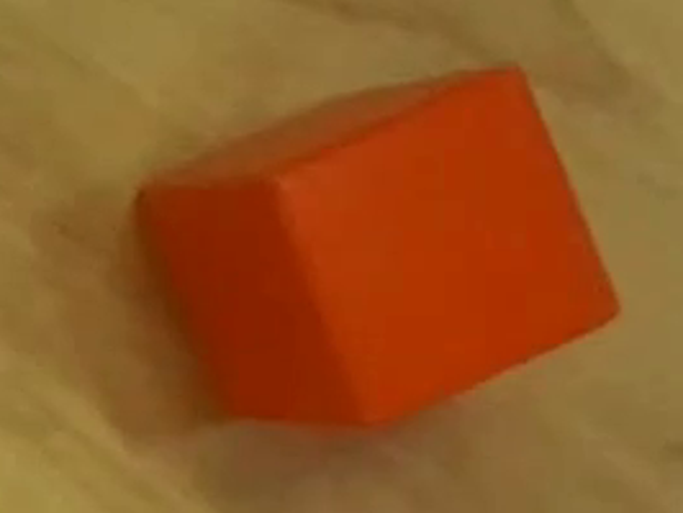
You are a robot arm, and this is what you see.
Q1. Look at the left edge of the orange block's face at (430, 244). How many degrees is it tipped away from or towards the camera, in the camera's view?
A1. 35 degrees towards the camera

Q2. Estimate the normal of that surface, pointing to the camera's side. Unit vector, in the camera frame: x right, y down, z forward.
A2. (0.54, -0.03, -0.84)

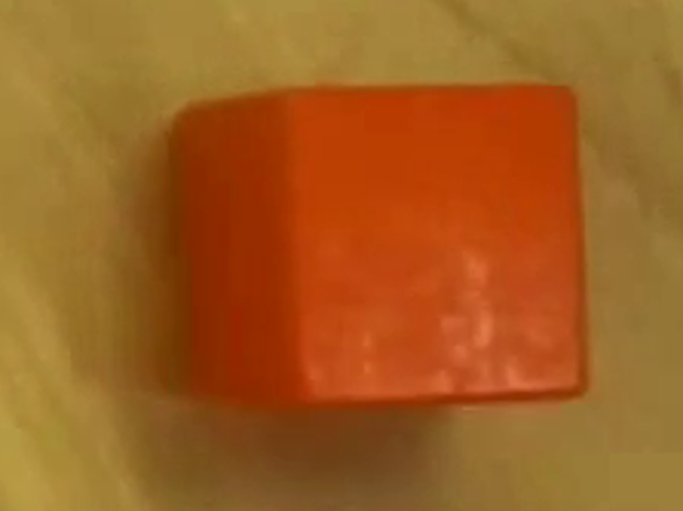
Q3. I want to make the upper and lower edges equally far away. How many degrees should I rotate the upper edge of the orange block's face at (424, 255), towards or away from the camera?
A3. Turn it 1 degree towards the camera

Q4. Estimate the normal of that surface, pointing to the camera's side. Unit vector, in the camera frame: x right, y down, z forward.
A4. (0.42, -0.02, -0.91)

